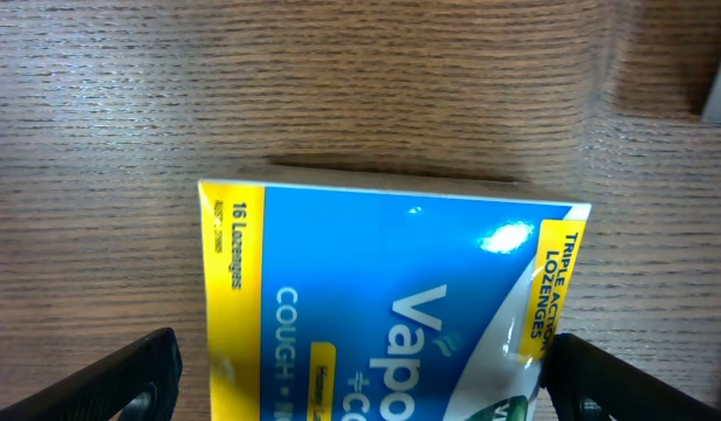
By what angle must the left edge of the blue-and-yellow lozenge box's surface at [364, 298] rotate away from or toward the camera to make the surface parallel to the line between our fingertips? Turn it 3 degrees away from the camera.
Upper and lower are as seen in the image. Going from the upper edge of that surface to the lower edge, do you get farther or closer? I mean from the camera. Farther.
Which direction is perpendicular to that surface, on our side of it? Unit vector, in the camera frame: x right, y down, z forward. (0.02, 0.24, -0.97)
